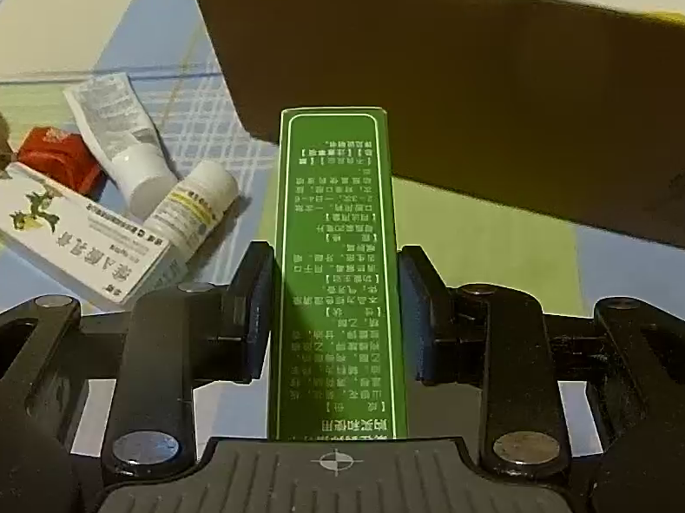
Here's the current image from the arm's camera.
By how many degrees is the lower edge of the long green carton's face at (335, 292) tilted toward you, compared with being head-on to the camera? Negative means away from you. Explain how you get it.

Normal (right, down, forward): (-0.02, -0.43, -0.90)
Result: 22

